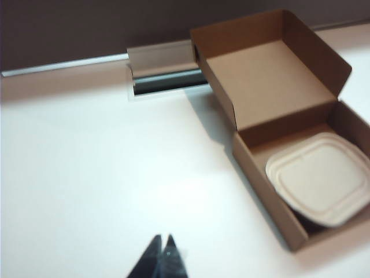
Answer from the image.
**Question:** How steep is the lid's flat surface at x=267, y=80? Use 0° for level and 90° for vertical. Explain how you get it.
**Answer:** Normal (right, down, forward): (-0.04, -0.58, -0.81)
Up: (-0.06, -0.63, -0.78)
Result: 3°

